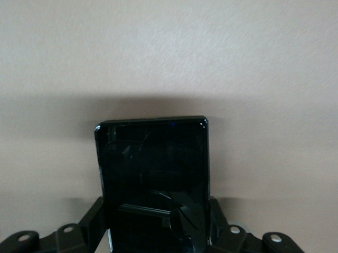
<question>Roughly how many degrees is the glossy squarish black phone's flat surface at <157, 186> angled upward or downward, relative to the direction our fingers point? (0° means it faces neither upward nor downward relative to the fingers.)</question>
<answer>Down by 6°.</answer>
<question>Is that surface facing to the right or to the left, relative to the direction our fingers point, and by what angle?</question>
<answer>Left by 3°.</answer>
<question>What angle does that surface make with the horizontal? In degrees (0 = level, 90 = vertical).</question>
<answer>4°.</answer>
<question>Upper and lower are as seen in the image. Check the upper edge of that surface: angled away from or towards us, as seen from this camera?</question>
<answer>Towards.</answer>
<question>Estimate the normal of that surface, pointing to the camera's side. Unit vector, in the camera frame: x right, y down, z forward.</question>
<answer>x=-0.06, y=0.18, z=-0.98</answer>
